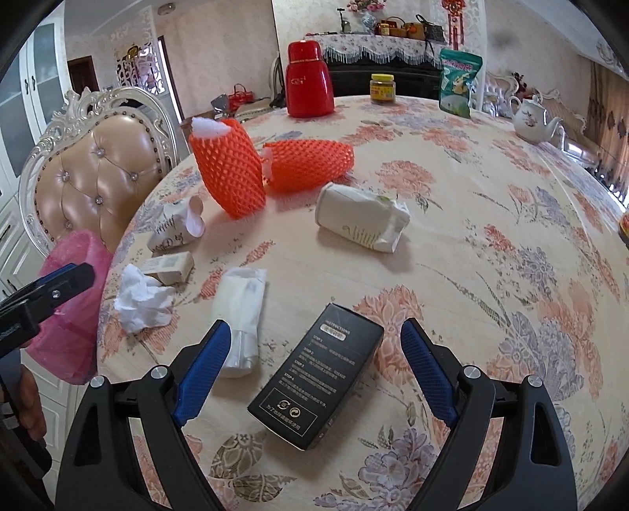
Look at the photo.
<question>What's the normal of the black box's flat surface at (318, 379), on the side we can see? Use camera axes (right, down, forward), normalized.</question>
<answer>x=-0.08, y=-0.69, z=-0.72</answer>
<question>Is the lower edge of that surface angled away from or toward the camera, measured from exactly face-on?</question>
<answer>toward</answer>
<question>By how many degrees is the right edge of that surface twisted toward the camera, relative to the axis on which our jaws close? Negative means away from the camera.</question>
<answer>4</answer>
